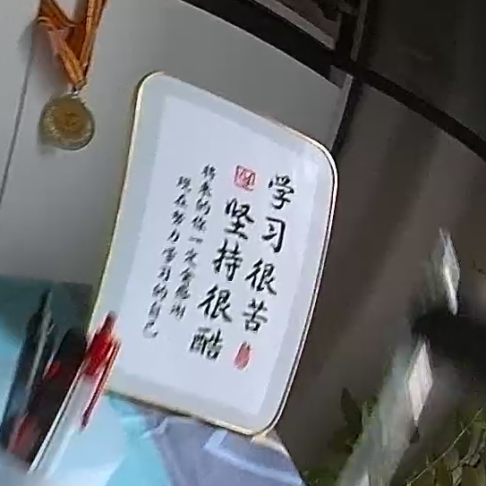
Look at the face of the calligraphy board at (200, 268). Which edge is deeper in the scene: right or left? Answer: the right edge
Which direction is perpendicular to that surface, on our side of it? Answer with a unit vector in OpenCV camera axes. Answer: [0.49, 0.02, -0.87]
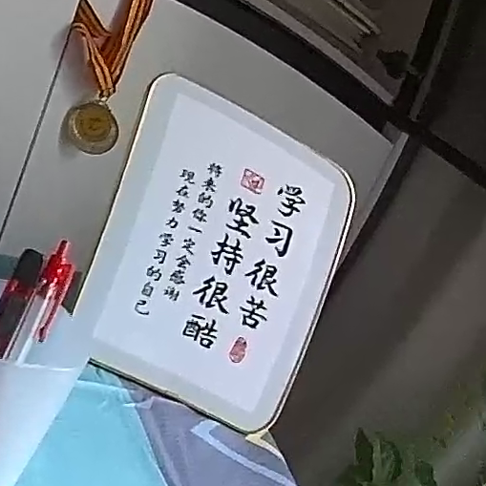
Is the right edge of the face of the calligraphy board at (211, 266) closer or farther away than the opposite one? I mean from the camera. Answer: farther away
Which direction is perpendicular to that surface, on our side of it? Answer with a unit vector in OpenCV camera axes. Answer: [0.41, -0.03, -0.91]
